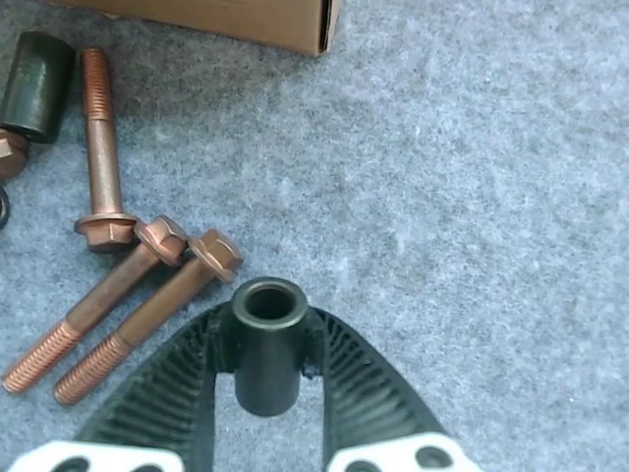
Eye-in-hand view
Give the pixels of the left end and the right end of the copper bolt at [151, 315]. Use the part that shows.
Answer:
[58, 401] and [231, 242]
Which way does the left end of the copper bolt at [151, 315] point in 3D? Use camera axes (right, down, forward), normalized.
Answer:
x=-0.74, y=0.68, z=0.00
